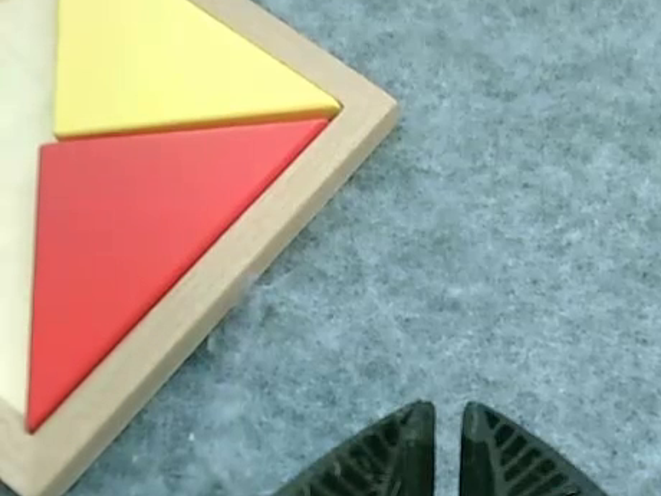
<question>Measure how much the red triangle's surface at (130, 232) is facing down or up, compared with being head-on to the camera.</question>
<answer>up by 24°</answer>
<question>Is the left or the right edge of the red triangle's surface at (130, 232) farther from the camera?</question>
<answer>the left edge</answer>
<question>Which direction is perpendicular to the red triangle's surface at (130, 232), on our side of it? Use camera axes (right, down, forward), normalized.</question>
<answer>[-0.14, -0.37, -0.92]</answer>
